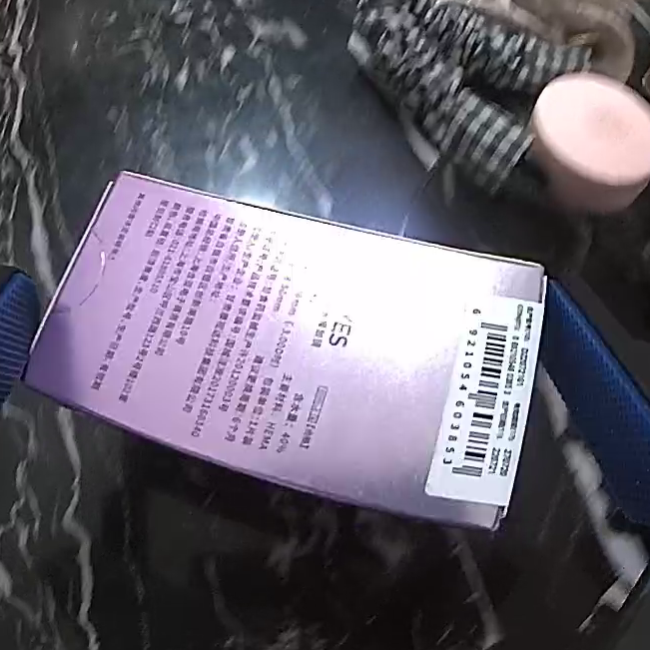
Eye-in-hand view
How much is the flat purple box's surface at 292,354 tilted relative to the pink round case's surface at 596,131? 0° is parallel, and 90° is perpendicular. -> 8°.
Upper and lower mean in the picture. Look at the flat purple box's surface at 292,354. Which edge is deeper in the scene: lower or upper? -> Upper.
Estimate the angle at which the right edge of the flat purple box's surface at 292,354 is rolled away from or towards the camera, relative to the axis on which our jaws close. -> 6° towards.
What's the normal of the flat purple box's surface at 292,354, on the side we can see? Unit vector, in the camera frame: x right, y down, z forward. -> [-0.03, -0.31, -0.95]
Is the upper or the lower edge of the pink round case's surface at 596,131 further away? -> Upper.
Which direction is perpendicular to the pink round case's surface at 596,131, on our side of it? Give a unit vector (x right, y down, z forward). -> [0.07, -0.40, -0.91]
